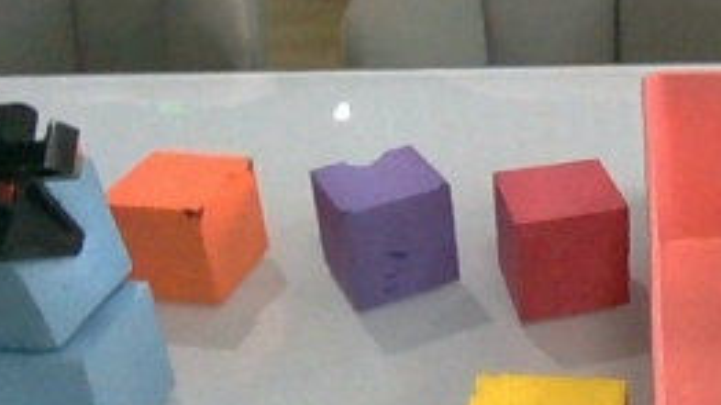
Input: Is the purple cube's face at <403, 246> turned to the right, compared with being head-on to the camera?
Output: Yes.
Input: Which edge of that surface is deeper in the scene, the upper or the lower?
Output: The lower edge.
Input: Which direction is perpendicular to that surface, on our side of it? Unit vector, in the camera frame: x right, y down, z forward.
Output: (0.32, 0.46, -0.83)
